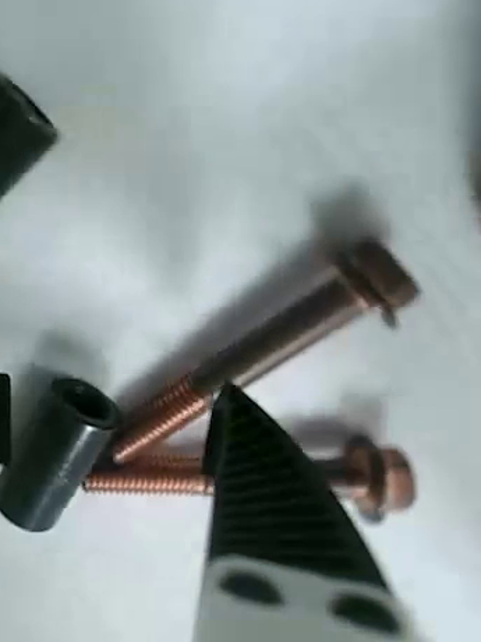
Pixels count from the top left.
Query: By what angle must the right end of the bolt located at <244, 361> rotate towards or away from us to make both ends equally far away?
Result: Turn it away from us by 13 degrees.
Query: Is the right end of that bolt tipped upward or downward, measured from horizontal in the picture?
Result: Up.
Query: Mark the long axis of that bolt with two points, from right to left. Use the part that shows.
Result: <395, 258> and <109, 453>
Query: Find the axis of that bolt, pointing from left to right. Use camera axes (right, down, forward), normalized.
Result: x=0.79, y=-0.59, z=-0.19
